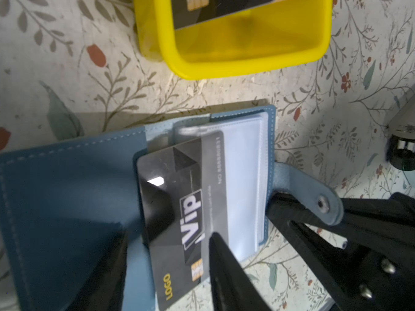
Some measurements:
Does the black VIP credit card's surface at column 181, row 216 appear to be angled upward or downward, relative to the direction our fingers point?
Up
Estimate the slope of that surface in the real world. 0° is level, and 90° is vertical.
1 degree
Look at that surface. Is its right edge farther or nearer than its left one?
Farther
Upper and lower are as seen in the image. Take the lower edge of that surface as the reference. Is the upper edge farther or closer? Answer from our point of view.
Closer
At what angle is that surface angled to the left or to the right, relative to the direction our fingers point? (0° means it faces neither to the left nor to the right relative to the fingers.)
Right by 28 degrees
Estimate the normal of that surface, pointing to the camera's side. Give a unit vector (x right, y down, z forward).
x=0.62, y=0.26, z=-0.74
